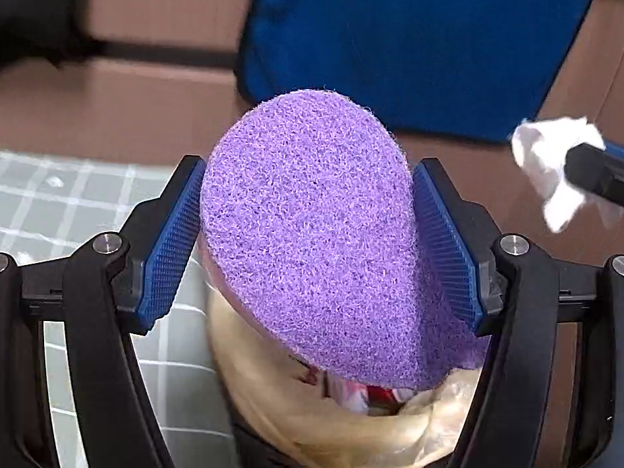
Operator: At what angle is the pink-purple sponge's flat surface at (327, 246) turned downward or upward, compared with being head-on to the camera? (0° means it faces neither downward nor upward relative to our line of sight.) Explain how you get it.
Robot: Normal (right, down, forward): x=0.21, y=-0.19, z=-0.96
Result: 10 degrees upward
